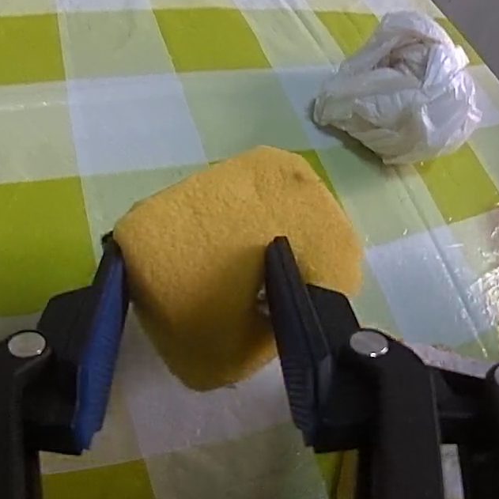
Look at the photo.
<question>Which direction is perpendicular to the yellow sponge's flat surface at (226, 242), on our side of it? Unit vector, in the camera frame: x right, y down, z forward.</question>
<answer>(0.31, -0.43, -0.85)</answer>
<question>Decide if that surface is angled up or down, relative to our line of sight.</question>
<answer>up</answer>
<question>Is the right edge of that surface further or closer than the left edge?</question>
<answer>further</answer>
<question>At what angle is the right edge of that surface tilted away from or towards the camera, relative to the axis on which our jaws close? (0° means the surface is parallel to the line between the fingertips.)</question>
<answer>away by 12°</answer>
